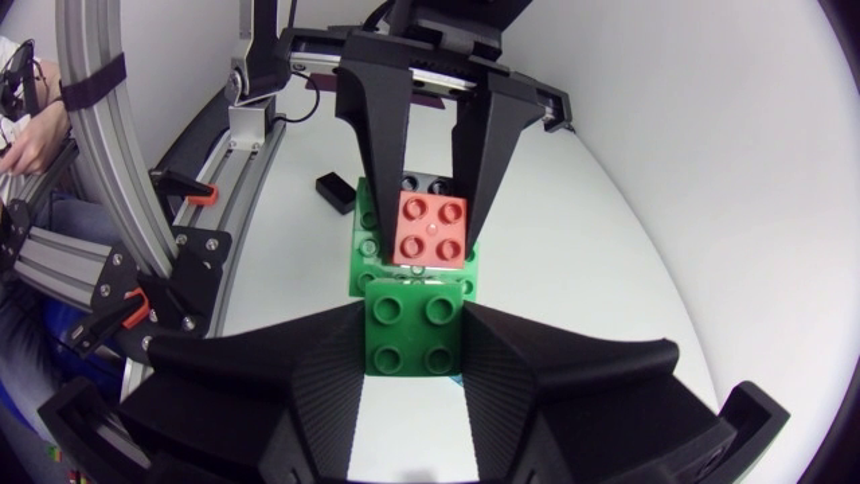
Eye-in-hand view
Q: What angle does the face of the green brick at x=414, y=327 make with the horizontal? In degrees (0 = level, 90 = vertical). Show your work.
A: Normal (right, down, forward): (0.10, -0.09, -0.99)
Up: (0.30, -0.62, -0.72)
Result: 37°
